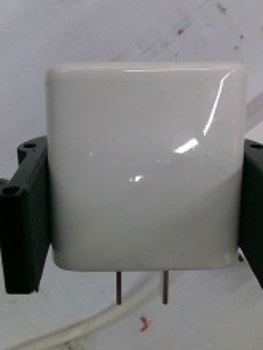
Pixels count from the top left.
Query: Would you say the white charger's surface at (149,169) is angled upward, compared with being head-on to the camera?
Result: no
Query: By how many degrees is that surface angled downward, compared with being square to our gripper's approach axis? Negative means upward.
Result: -8
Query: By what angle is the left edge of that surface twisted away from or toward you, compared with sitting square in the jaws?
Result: 0°
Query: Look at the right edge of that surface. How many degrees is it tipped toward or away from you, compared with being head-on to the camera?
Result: 6° away
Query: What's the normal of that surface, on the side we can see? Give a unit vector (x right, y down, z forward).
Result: x=0.06, y=0.21, z=-0.98
